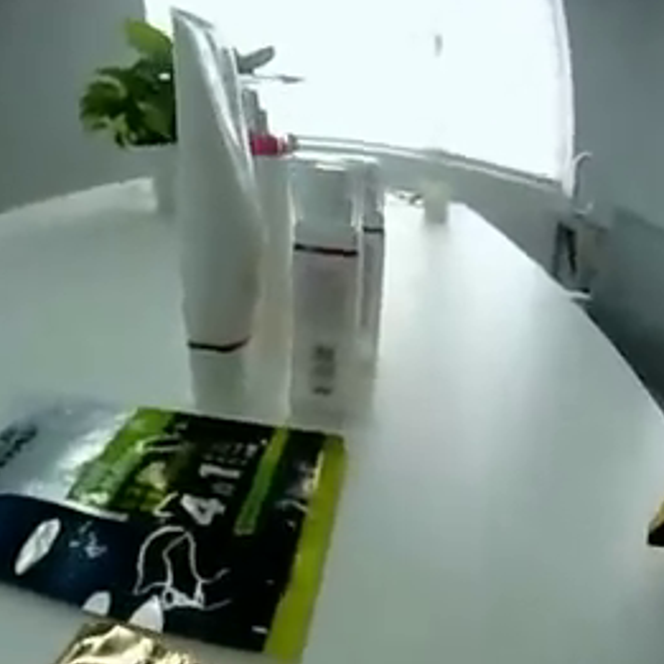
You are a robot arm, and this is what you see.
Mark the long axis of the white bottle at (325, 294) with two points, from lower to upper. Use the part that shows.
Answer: (318, 423) and (323, 167)
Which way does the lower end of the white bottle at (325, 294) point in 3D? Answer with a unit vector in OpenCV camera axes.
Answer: (-0.08, 0.95, 0.29)
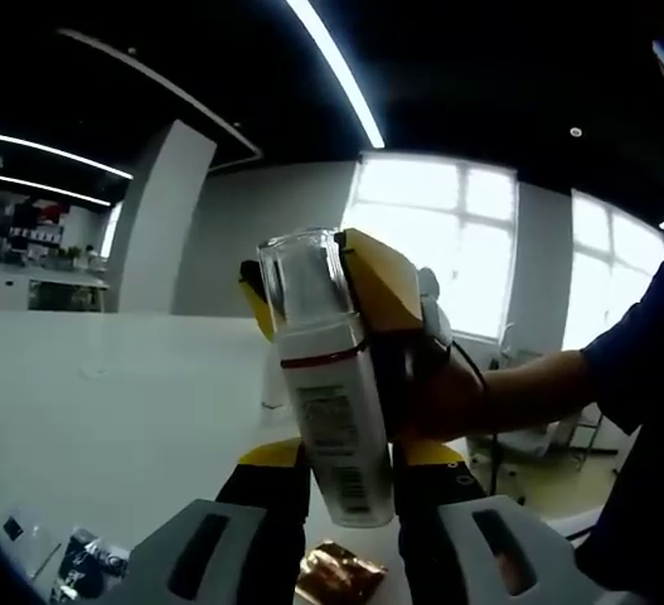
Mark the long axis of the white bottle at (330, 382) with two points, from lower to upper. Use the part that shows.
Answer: (370, 528) and (297, 233)
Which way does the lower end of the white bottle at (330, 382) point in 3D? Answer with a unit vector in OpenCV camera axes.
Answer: (0.21, 0.98, 0.01)
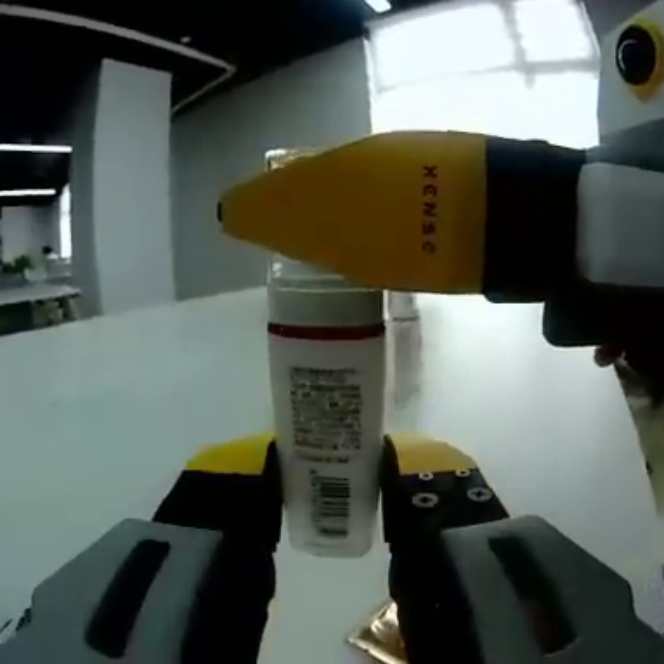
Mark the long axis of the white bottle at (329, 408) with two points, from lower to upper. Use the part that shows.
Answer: (330, 557) and (327, 257)
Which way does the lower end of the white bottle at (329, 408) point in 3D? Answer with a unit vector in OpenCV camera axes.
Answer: (0.01, 0.96, 0.28)
